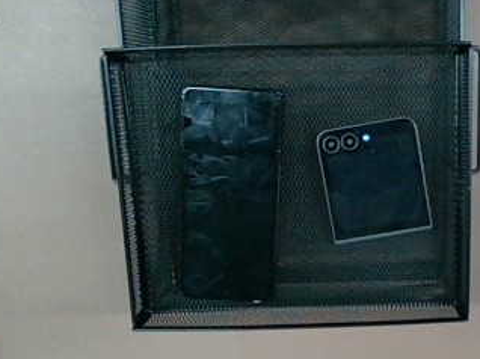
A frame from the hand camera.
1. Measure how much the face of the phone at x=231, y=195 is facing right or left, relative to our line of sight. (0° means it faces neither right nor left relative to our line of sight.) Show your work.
Normal (right, down, forward): (-0.20, 0.13, -0.97)
Result: left by 12°
